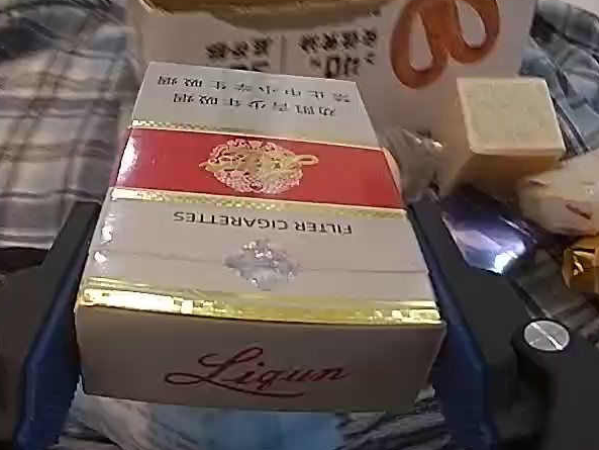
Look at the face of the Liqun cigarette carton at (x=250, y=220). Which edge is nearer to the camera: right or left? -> left
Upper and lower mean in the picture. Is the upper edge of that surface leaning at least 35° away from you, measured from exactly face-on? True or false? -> true
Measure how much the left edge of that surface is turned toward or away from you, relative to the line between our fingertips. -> 6° toward
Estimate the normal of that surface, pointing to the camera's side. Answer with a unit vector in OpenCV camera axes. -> x=0.15, y=-0.77, z=-0.63
